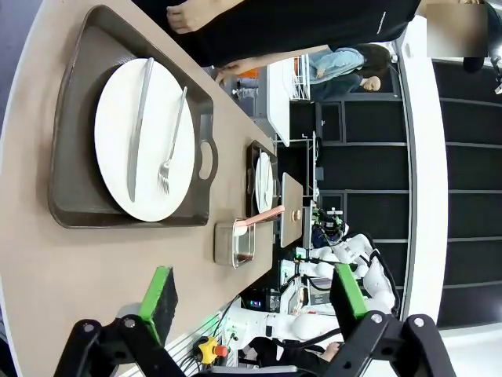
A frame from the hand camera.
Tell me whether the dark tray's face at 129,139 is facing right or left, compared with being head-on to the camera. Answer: Right.
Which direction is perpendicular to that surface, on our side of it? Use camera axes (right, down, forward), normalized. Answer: (0.92, -0.02, -0.39)
